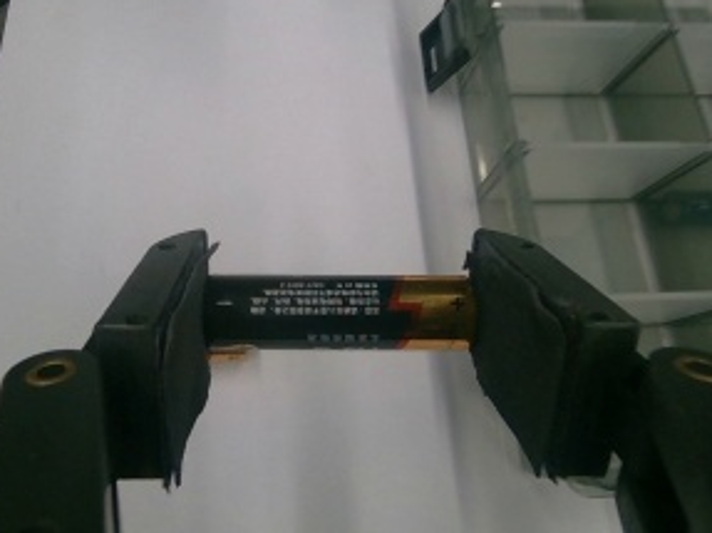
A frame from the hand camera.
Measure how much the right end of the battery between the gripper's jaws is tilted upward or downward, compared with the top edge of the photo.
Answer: 0 deg
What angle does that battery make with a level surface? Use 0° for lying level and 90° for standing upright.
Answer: 5 deg
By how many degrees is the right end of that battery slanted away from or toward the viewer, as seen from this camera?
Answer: away by 2 deg
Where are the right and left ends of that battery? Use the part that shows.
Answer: (475, 313) and (204, 311)
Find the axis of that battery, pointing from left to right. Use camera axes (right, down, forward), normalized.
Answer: (1.00, 0.00, 0.07)
